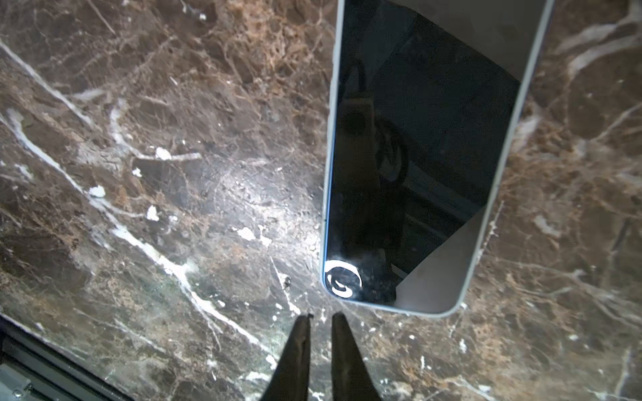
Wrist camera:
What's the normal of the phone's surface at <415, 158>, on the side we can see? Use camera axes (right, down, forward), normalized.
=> [-0.12, 0.33, -0.94]
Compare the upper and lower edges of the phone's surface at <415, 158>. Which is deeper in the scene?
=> the lower edge
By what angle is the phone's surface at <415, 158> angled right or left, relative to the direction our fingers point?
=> left by 8°
